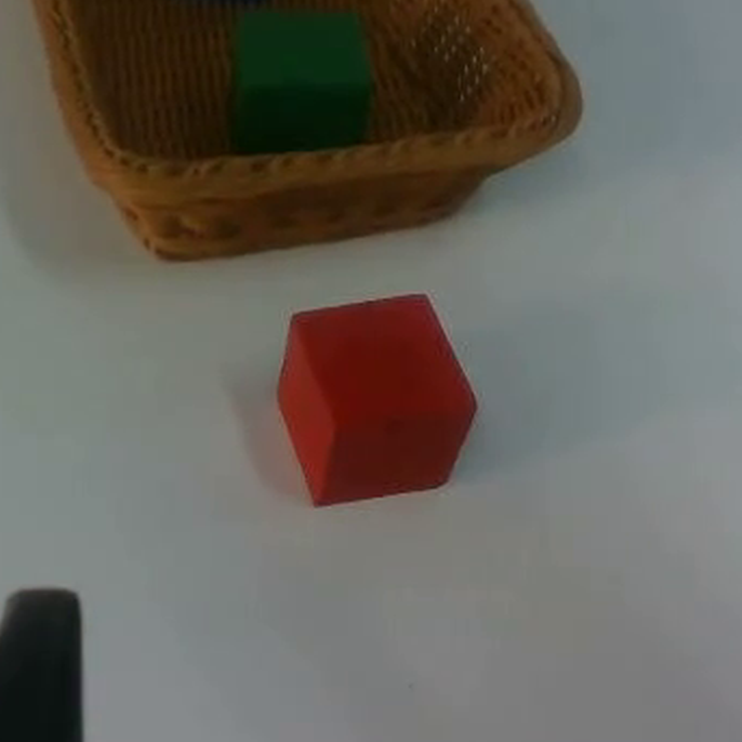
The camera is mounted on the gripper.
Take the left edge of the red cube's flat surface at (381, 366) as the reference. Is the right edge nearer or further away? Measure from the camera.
further away
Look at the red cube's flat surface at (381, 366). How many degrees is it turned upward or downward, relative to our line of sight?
upward by 39 degrees
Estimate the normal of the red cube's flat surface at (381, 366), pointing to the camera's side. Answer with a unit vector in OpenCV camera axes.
x=0.17, y=-0.62, z=-0.77
